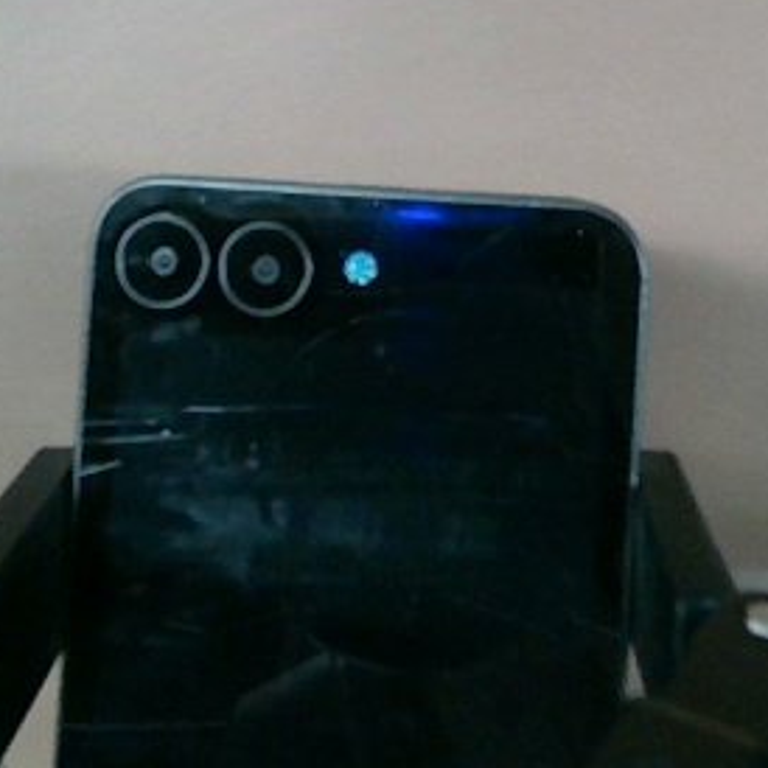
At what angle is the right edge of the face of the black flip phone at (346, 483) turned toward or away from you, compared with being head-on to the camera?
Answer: 3 deg toward
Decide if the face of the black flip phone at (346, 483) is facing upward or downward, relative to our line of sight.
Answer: down
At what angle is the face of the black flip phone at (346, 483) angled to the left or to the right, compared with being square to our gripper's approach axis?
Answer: 1 deg right
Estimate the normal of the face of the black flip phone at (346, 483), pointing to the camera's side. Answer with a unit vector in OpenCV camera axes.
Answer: (-0.02, 0.22, -0.98)
